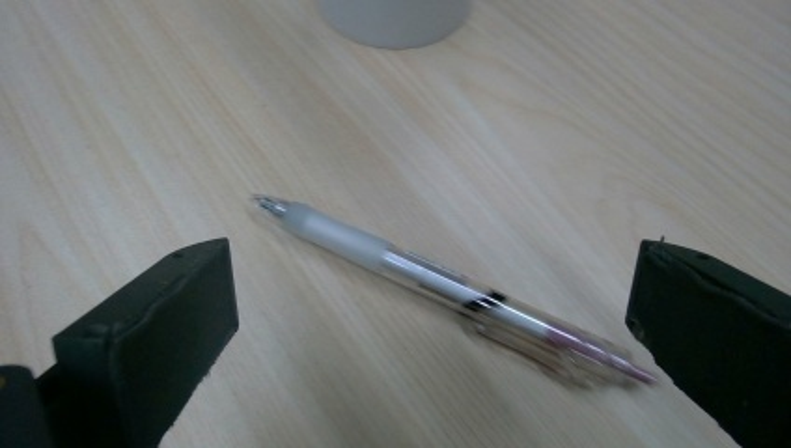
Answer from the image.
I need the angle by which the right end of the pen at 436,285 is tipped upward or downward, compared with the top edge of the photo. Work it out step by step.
Ends: right 650,390; left 253,195
Result: down by 26 degrees

